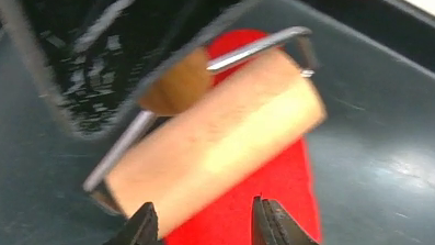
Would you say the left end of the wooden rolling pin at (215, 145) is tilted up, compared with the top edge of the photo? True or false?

false

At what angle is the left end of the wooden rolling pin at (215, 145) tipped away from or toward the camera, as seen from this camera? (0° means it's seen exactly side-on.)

toward the camera by 11 degrees

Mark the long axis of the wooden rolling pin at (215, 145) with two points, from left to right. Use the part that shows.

(124, 214) and (306, 76)

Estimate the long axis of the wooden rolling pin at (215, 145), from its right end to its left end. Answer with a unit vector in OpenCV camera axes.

[-0.78, 0.58, -0.21]

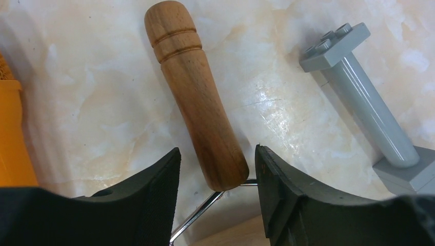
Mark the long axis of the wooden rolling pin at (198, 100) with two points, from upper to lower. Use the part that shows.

(161, 2) and (232, 188)

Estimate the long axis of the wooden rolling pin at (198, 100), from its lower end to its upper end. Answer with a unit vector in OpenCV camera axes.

[-0.35, -0.93, -0.09]

